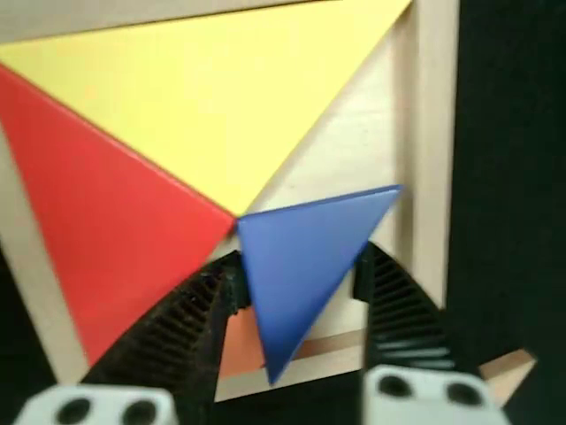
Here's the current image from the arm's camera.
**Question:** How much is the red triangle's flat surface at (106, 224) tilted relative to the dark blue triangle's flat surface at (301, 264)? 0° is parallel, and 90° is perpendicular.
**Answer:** 3 degrees

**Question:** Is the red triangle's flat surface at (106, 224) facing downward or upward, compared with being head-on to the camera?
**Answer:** Downward

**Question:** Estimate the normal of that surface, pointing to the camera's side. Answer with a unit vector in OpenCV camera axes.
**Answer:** x=0.16, y=0.38, z=-0.91

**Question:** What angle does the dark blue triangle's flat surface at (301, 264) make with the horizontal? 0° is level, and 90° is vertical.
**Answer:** 2 degrees

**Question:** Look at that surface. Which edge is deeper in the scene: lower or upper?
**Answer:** The lower edge

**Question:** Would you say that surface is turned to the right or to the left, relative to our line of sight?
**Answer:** To the right

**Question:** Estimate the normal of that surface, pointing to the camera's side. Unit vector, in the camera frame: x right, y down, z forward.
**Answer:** x=0.17, y=0.34, z=-0.92

